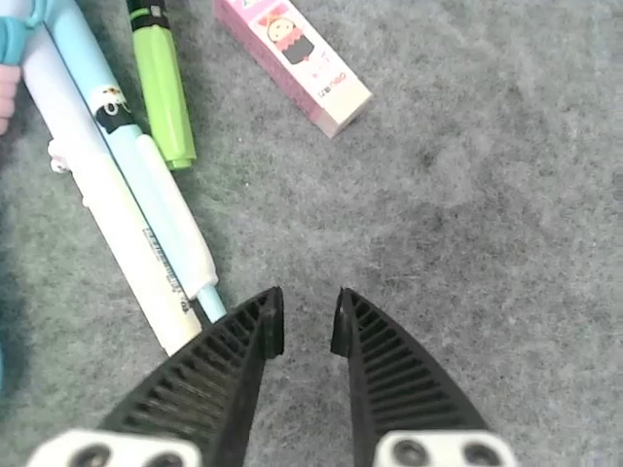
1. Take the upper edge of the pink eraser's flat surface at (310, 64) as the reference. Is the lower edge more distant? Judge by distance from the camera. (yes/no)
No.
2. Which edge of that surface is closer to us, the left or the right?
Left.
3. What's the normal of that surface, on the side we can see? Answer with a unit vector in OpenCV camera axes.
(0.16, -0.09, -0.98)
